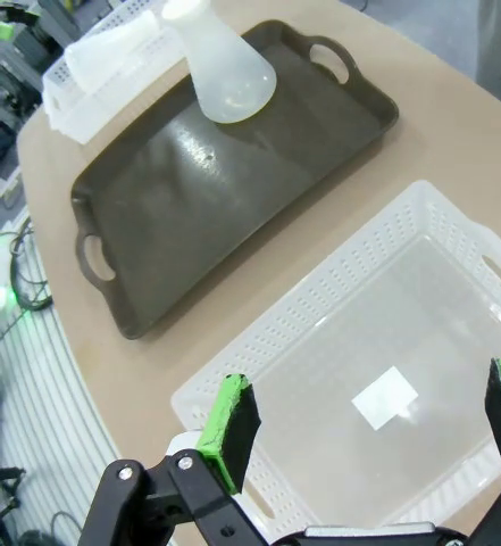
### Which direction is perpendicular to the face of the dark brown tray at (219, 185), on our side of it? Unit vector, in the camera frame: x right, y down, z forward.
(-0.41, -0.29, -0.87)

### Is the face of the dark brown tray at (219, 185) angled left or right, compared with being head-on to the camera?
Left.

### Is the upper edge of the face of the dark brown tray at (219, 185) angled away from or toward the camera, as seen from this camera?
Away.

